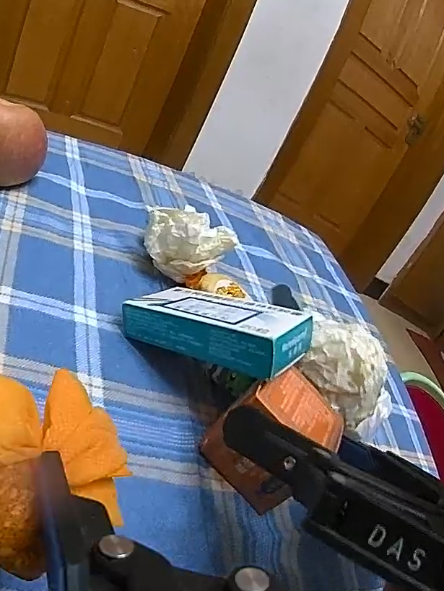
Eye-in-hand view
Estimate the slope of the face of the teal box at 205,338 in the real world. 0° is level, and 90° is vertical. 90 degrees.
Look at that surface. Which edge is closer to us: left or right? The right edge.
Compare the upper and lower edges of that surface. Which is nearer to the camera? The upper edge.
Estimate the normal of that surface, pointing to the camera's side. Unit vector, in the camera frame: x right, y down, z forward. (-0.54, 0.14, -0.83)
